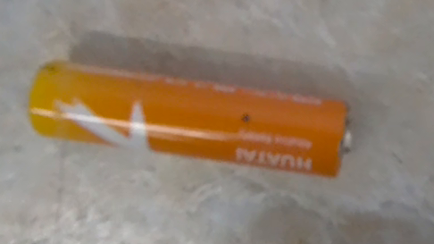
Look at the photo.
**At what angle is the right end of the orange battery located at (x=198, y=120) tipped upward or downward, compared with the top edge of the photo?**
8 degrees downward

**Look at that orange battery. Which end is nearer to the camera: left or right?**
the right end

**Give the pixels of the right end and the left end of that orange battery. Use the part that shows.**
(x=347, y=142) and (x=28, y=96)

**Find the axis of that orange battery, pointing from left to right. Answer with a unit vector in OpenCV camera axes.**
[0.96, 0.14, -0.23]

